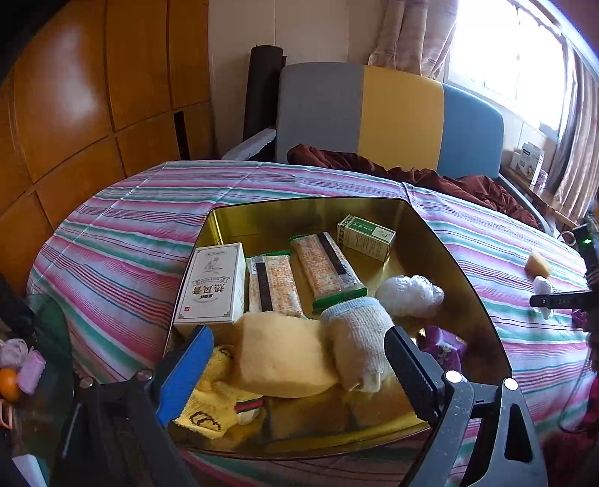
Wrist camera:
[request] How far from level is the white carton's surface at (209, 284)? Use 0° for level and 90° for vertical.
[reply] 3°
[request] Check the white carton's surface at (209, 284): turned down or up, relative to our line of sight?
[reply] up
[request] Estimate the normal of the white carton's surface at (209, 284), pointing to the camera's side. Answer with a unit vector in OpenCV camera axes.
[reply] x=-0.04, y=-0.79, z=-0.61
